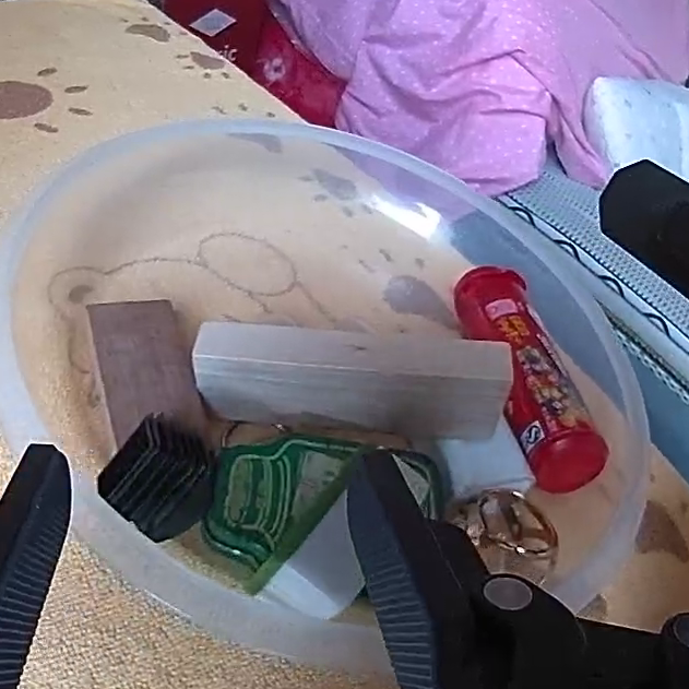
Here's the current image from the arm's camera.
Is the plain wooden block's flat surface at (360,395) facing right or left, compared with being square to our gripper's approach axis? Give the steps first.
Normal (right, down, forward): (-0.05, 0.72, -0.70)
Fingers: (-0.21, -0.34, 0.92)
Result: Left.

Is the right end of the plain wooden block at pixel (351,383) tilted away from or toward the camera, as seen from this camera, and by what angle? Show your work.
Ends: right (510,397); left (192,366)
Axis, left to right (right, down, forward): (1.00, 0.10, 0.00)
Result: 1 degree away.

